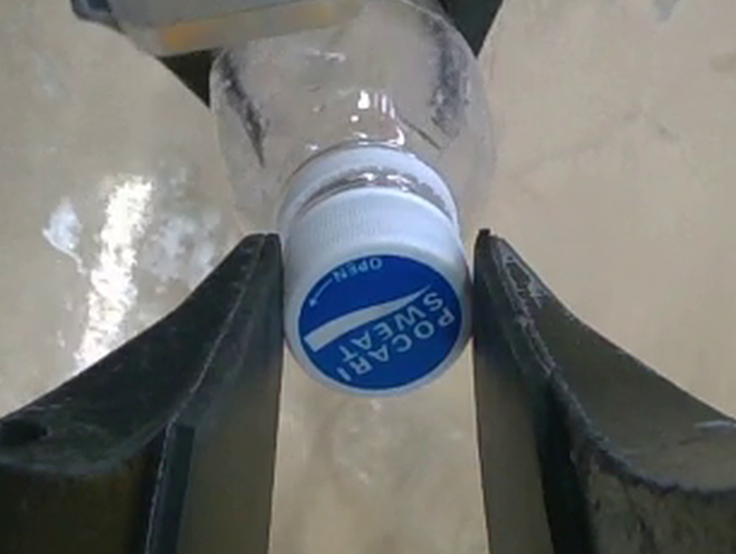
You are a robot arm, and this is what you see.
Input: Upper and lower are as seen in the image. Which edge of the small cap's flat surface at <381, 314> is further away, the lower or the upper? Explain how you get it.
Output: Normal (right, down, forward): [0.04, 0.50, -0.86]
Result: lower
